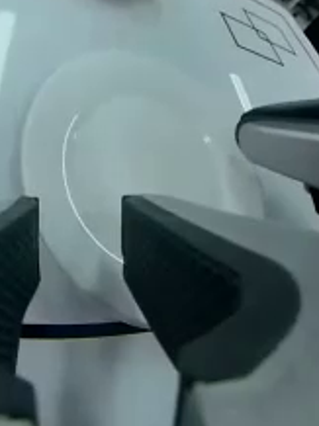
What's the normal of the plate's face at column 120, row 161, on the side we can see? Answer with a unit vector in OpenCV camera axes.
[0.57, -0.26, -0.78]
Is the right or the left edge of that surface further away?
the right edge
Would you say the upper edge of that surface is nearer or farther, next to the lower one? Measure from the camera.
farther
